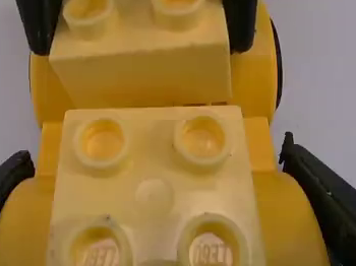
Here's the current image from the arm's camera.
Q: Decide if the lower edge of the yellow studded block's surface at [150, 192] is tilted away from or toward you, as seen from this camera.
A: toward me
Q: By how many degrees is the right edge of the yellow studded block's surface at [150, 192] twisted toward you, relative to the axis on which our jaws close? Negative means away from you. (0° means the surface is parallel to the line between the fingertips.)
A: 2
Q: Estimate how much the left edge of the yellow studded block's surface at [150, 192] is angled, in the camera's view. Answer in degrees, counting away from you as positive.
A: 3
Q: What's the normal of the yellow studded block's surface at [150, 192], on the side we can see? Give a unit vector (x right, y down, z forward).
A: x=0.01, y=-0.38, z=-0.93
